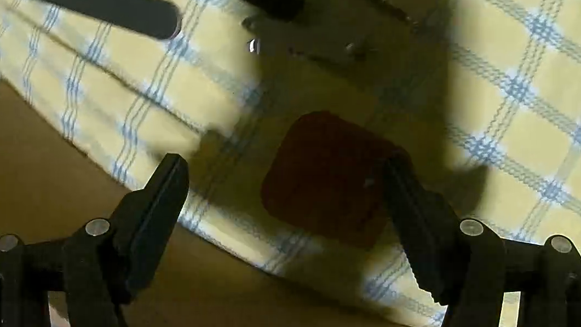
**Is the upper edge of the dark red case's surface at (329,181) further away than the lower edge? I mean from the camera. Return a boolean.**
False

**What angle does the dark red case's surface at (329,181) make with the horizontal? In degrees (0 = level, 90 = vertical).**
1°

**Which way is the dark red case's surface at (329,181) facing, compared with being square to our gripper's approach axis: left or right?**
Left

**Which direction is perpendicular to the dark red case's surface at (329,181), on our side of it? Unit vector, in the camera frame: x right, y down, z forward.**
(-0.22, 0.33, -0.92)

